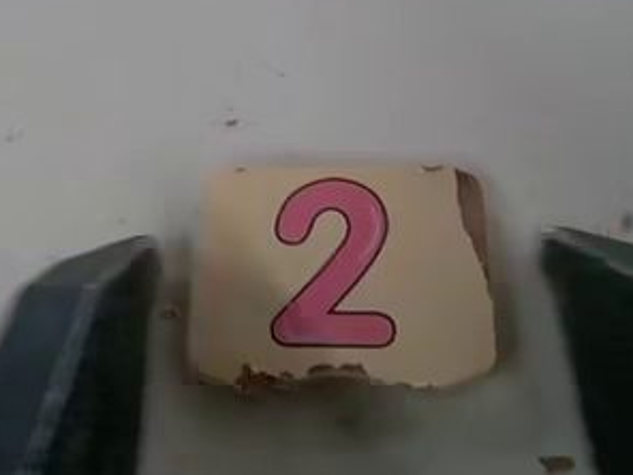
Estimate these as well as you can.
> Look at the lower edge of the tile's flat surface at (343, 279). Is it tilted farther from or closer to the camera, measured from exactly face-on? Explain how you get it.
Normal (right, down, forward): (0.02, -0.41, -0.91)
Result: closer
